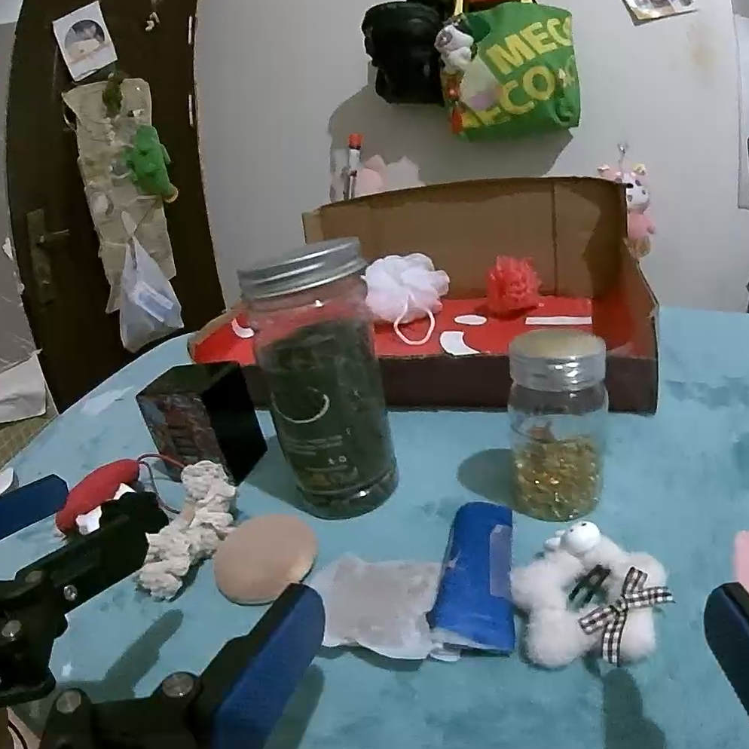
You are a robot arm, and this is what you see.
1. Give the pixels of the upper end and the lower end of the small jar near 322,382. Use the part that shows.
295,248 and 360,514
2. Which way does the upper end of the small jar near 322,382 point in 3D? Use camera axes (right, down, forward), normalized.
[-0.19, -0.91, -0.37]
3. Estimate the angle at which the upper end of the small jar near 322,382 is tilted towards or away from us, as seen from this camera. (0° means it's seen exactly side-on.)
towards us by 23°
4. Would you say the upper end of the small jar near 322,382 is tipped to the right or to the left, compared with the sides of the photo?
to the left
